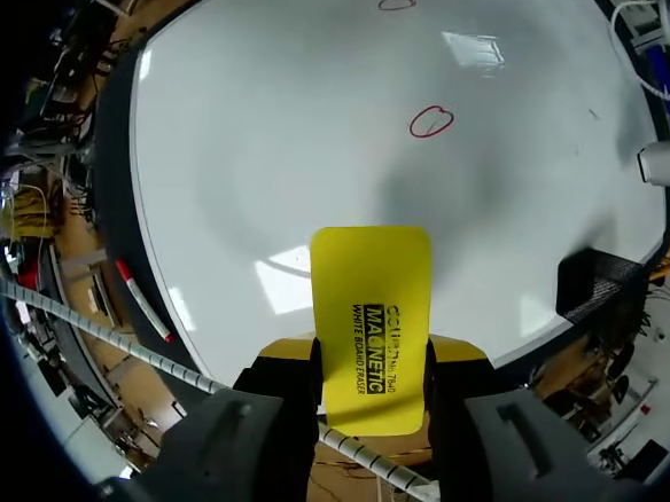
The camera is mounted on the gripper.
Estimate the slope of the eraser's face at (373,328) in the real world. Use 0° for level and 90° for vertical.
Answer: 10°
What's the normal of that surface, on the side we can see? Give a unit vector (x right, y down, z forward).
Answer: x=-0.16, y=0.05, z=-0.99
